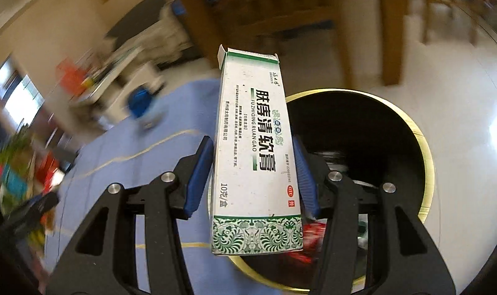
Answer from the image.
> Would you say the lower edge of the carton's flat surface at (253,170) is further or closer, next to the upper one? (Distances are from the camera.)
Closer
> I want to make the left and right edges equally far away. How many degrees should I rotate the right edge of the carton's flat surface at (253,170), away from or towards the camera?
Turn it 14° towards the camera
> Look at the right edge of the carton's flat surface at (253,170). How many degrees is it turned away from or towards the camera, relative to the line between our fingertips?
13° away
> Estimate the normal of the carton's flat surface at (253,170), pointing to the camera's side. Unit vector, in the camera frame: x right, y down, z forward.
(0.21, -0.40, -0.89)
